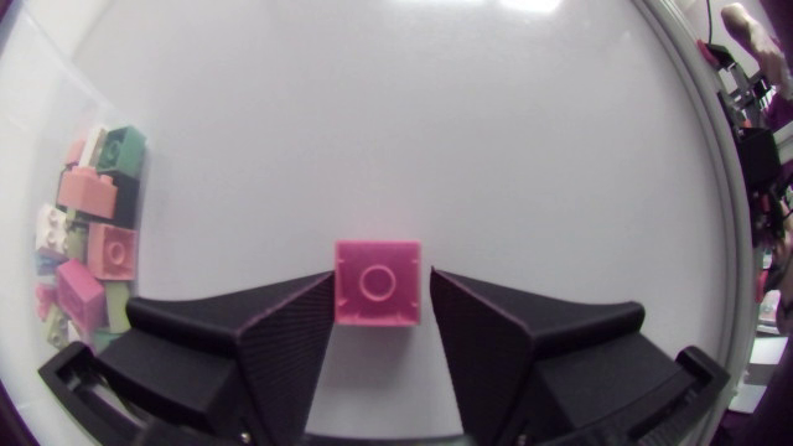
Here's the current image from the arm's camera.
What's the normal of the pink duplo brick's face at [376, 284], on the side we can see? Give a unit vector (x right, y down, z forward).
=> [0.03, -0.10, -0.99]
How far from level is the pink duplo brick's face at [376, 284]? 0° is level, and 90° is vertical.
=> 3°
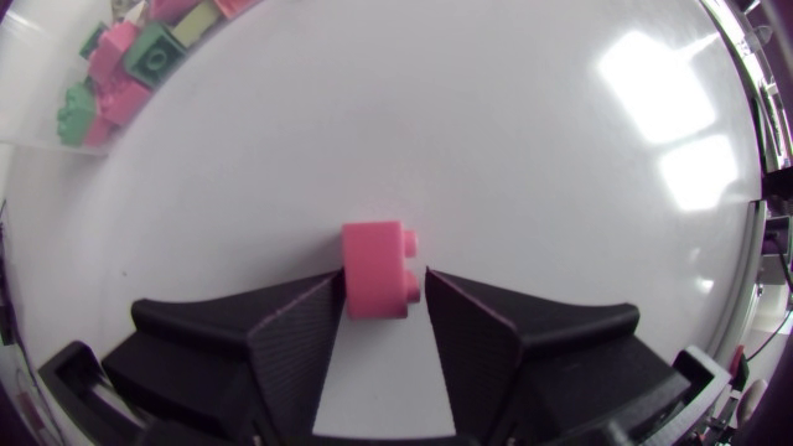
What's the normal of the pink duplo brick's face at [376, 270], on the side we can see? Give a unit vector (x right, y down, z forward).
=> [0.05, 0.09, -0.99]
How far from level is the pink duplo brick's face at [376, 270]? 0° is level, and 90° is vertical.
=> 7°
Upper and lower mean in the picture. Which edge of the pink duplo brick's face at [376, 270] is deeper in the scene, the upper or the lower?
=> lower
